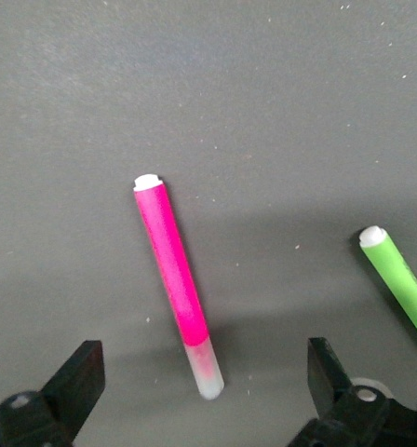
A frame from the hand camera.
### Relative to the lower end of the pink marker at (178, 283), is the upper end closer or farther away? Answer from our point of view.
closer

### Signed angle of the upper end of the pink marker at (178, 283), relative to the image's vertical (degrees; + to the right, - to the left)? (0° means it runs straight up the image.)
-17

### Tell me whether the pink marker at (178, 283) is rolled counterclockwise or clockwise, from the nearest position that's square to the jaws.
CCW

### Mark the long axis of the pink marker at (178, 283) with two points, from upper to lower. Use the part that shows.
(145, 174) and (214, 398)

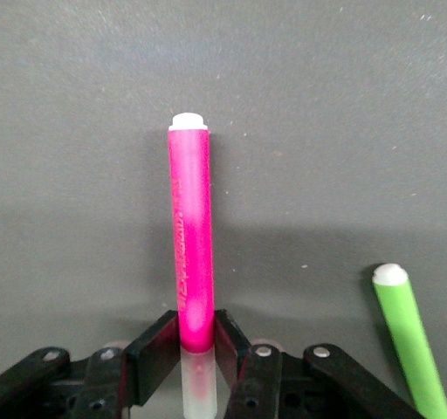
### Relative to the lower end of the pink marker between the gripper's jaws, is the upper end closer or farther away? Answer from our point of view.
closer

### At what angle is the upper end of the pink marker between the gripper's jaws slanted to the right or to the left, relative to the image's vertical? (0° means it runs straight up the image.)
left by 2 degrees

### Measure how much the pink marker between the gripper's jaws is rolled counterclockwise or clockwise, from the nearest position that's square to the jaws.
0 degrees

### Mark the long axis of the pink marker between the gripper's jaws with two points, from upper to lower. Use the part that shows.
(187, 113) and (197, 353)

